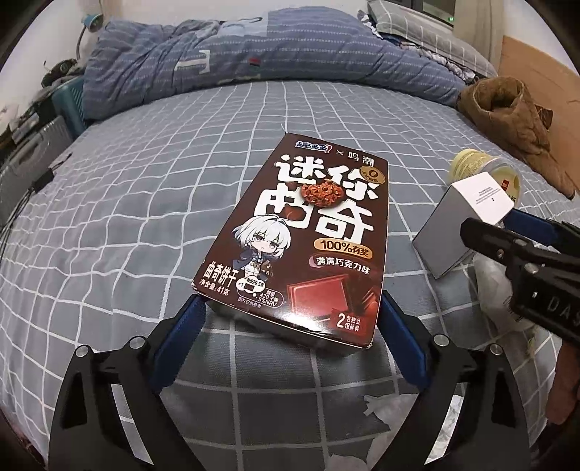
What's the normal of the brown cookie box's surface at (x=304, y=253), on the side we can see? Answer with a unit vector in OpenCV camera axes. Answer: x=0.04, y=-0.56, z=-0.83
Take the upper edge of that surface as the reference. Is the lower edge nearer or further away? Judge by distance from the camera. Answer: Nearer.
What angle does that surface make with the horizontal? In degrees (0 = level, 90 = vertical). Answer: 7 degrees.
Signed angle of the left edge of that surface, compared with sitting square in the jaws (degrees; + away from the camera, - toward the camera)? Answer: -1
